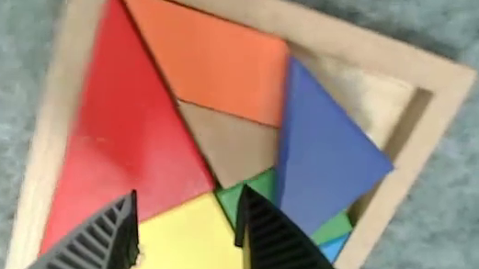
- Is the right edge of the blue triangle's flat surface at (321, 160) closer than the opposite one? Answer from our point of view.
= nope
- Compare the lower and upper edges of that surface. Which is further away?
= lower
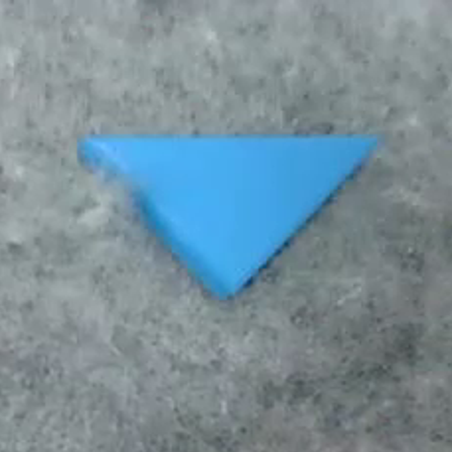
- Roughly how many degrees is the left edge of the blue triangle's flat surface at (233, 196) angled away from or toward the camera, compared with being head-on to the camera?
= 19 degrees toward
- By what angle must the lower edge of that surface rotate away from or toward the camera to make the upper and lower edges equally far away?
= turn it 16 degrees away from the camera
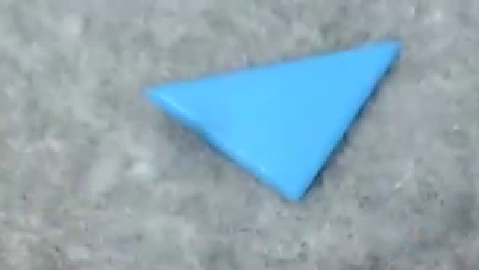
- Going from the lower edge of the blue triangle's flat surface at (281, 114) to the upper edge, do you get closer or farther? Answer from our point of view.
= farther
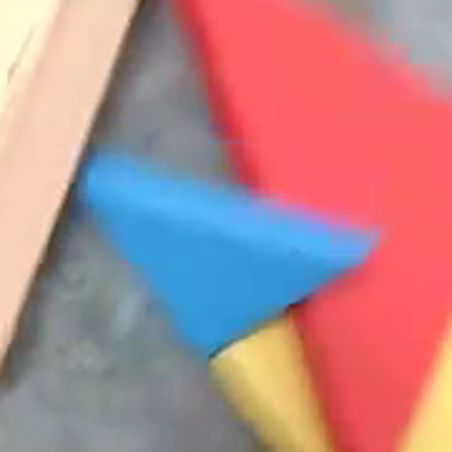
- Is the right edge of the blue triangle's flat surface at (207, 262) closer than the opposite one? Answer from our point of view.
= yep
